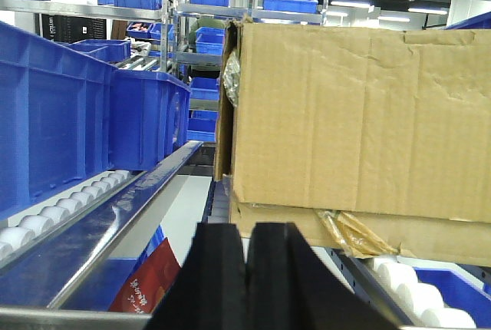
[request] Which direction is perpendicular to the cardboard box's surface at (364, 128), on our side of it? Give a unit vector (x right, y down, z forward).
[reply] (-0.08, 0.09, -0.99)
